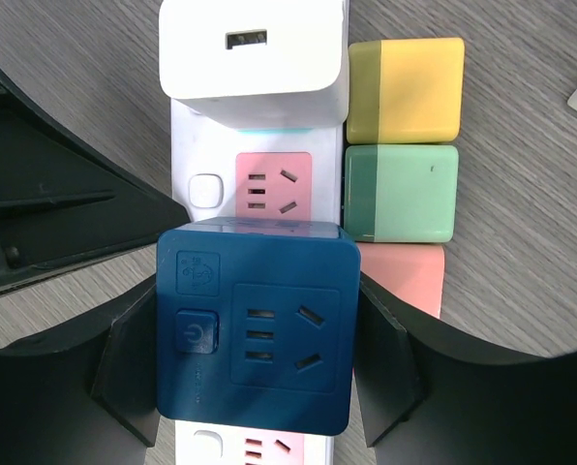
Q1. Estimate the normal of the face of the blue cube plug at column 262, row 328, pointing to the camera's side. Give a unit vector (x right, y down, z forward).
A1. [-0.04, 0.13, -0.99]

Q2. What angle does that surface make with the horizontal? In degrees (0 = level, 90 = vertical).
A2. 10°.

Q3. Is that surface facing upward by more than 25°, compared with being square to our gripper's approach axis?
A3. Yes.

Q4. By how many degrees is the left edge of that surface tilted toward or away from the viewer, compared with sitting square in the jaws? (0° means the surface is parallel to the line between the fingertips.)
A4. Away by 5°.

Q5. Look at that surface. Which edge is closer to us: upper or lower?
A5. Upper.

